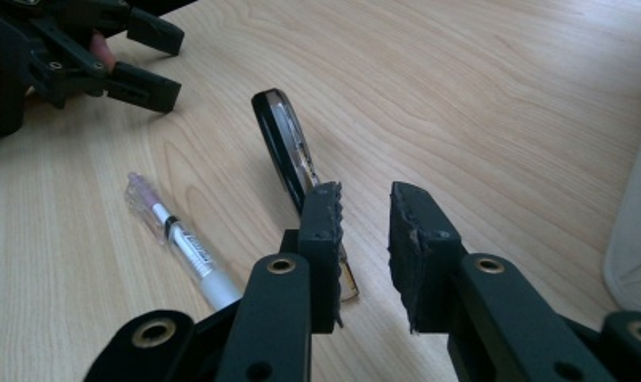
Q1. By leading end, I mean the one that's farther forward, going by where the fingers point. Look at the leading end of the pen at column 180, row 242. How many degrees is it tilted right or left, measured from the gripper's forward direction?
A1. 49° left

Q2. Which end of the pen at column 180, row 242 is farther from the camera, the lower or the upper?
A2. upper

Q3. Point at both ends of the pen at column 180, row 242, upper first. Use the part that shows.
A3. column 124, row 176 and column 233, row 303

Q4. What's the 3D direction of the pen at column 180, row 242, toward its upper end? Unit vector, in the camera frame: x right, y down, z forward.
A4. (-0.69, -0.48, 0.54)

